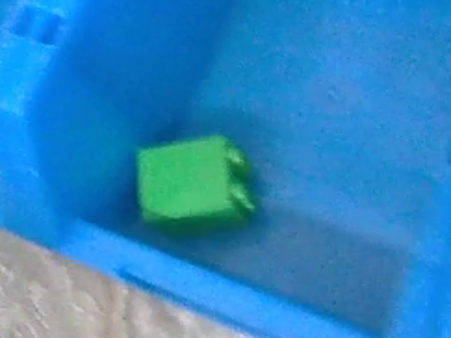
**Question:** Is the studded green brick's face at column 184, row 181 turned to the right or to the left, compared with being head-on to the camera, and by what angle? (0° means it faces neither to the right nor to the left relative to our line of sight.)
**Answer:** 17° left

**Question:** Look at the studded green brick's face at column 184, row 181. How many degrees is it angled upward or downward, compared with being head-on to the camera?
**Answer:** 18° up

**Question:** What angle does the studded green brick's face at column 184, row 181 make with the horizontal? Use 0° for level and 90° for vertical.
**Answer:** 2°

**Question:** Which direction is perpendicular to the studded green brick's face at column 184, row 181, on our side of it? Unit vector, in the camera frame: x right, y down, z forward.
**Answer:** x=-0.23, y=-0.31, z=-0.92

